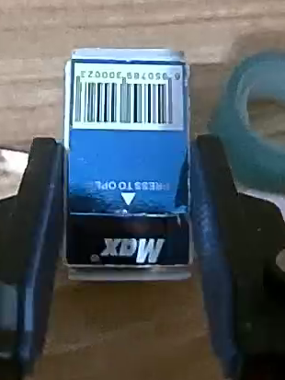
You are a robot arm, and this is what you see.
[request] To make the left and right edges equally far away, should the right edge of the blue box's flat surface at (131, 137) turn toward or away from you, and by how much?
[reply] 0°
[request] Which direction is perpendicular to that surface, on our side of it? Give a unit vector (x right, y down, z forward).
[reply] [0.03, 0.02, -1.00]
